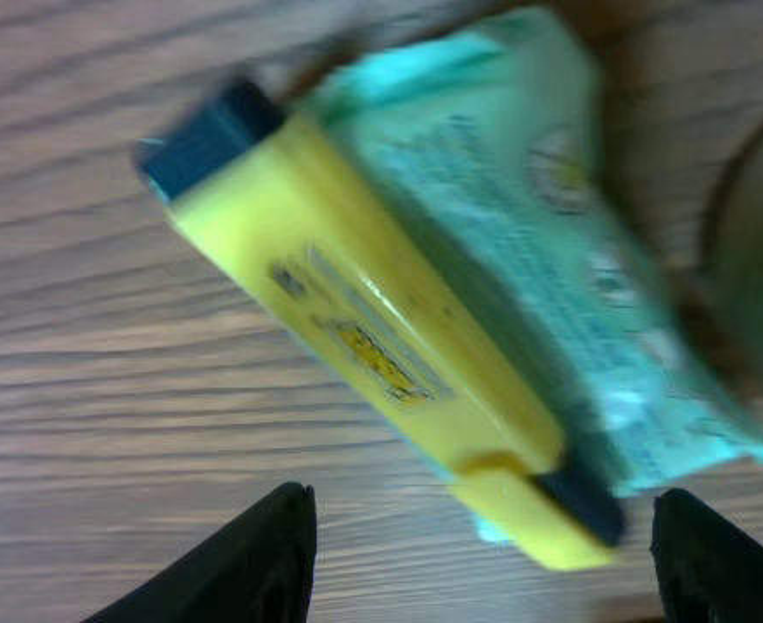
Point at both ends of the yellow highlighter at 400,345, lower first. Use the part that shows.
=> 607,564 and 182,112
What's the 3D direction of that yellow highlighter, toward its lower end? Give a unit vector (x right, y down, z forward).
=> x=0.66, y=0.72, z=0.21
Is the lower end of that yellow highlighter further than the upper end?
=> Yes
